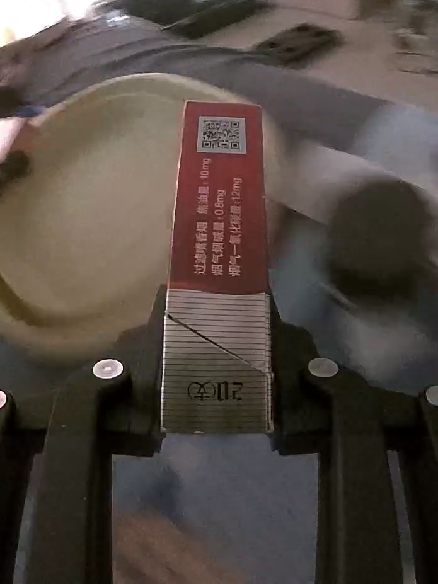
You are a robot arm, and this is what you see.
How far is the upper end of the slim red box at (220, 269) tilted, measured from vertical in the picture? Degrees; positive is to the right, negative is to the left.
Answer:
2
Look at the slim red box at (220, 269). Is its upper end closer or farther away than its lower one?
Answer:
Farther away
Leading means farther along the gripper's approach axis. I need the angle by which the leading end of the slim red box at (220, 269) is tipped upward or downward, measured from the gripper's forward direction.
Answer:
45° upward
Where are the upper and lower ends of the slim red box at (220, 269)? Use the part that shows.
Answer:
(226, 102) and (213, 434)
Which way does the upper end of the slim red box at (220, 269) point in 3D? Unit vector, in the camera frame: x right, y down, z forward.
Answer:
x=0.04, y=-0.96, z=0.28
